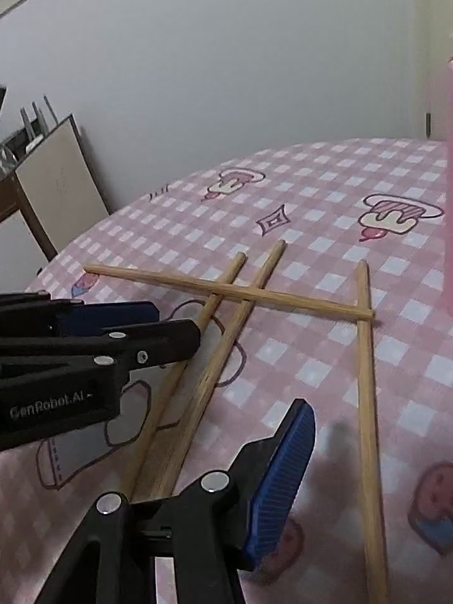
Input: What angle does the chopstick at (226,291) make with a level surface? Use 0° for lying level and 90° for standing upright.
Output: 0°
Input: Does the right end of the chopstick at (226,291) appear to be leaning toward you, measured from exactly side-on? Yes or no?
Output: yes
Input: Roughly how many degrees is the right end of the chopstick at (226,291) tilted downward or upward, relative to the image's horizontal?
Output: 10° down
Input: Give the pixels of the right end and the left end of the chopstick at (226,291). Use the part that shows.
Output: (374,316) and (83,265)
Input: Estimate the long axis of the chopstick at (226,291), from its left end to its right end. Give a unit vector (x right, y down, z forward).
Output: x=0.78, y=0.14, z=-0.61
